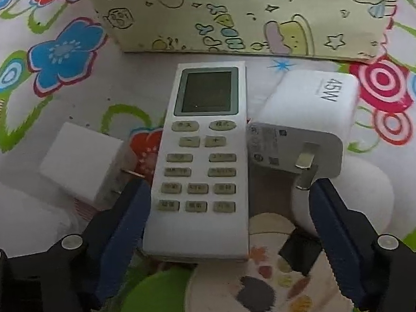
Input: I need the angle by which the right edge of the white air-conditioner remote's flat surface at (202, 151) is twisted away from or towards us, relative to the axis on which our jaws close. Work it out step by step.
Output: Normal (right, down, forward): x=-0.13, y=-0.55, z=-0.82
Line between the fingertips: x=1.00, y=0.01, z=-0.07
Result: 4 degrees towards us.
